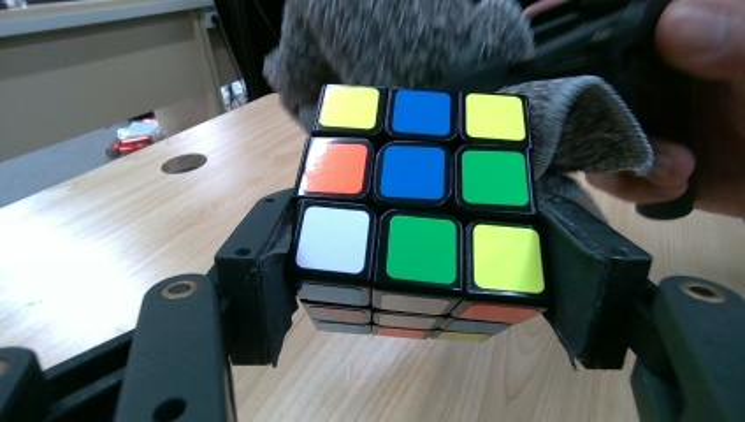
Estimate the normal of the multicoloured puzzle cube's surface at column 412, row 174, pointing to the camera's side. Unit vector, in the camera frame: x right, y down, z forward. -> x=-0.04, y=-0.48, z=-0.88
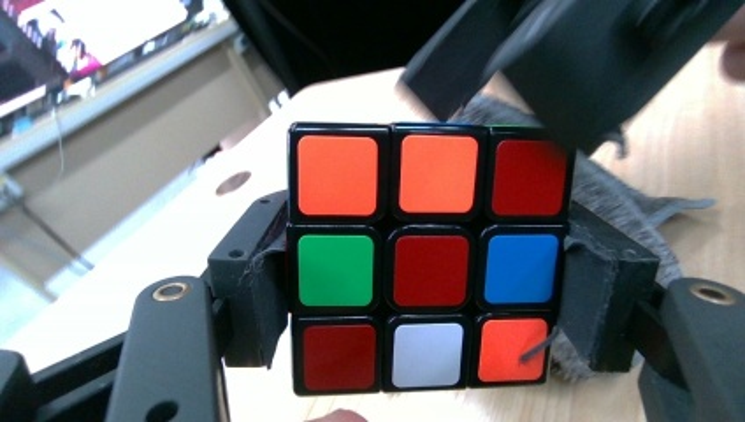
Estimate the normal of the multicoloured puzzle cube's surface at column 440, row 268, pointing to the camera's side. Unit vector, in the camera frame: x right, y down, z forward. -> x=0.04, y=0.17, z=-0.99
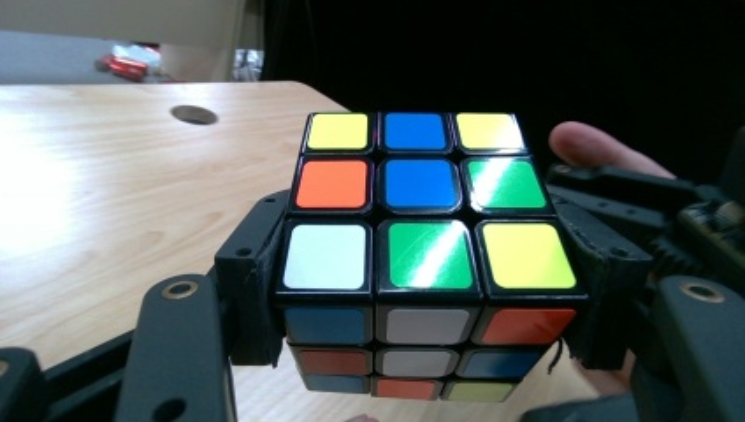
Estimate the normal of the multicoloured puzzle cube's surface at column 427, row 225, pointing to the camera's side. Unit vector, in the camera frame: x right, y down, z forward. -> x=-0.04, y=-0.62, z=-0.78
